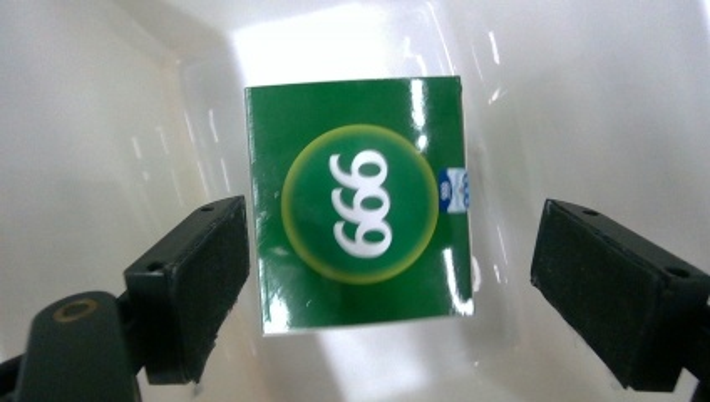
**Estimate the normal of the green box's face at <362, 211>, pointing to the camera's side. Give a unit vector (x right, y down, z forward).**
(0.04, 0.02, -1.00)

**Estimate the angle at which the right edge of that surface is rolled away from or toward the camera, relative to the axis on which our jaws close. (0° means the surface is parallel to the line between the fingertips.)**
away from the camera by 2 degrees

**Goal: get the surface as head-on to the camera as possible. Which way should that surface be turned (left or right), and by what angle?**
turn it left by 4 degrees

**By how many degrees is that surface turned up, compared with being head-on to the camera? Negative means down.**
-3

